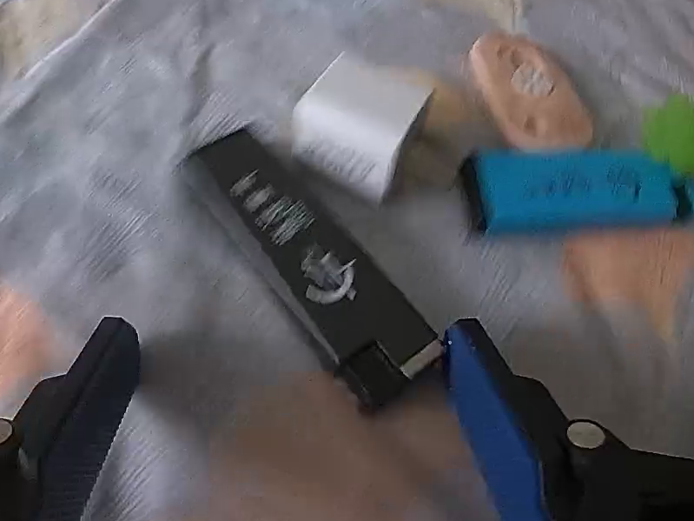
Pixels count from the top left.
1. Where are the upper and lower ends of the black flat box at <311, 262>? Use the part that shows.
<214, 134> and <408, 389>
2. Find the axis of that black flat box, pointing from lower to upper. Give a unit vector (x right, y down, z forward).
[-0.59, -0.74, 0.34]
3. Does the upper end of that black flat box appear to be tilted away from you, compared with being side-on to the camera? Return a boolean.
True
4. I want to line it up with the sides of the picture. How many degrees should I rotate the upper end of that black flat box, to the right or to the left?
Turn it to the right by 37 degrees
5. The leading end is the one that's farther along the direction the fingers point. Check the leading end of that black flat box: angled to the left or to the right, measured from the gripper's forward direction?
To the left
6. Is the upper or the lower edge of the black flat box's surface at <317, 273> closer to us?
The lower edge
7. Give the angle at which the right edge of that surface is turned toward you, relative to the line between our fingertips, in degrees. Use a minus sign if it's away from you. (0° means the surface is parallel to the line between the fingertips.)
1
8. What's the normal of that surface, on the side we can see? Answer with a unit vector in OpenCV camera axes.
[0.09, -0.48, -0.88]
